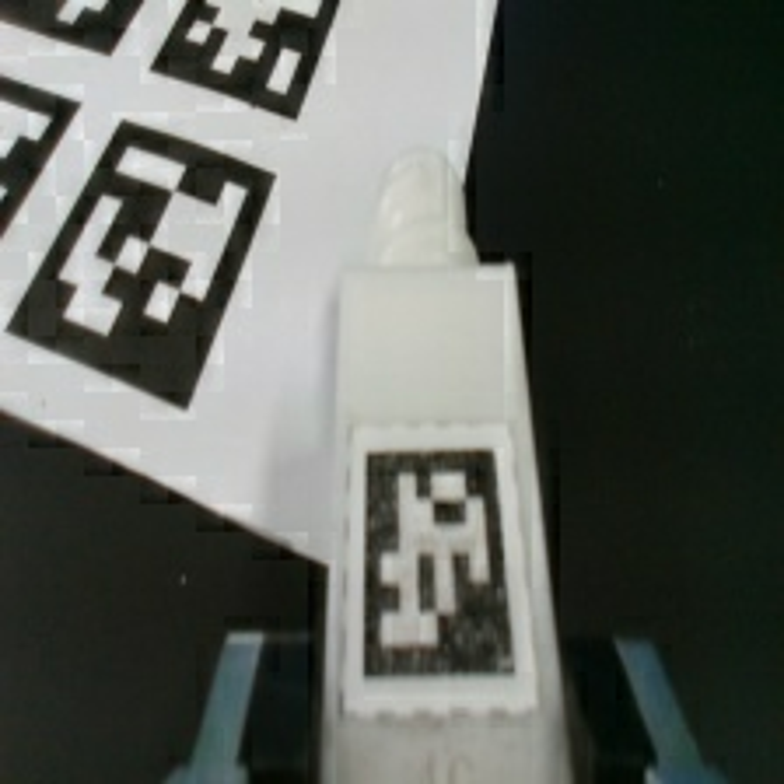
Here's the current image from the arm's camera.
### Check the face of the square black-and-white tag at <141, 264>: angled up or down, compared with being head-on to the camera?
Up

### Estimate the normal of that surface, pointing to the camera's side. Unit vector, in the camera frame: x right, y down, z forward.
[0.00, -0.62, -0.78]

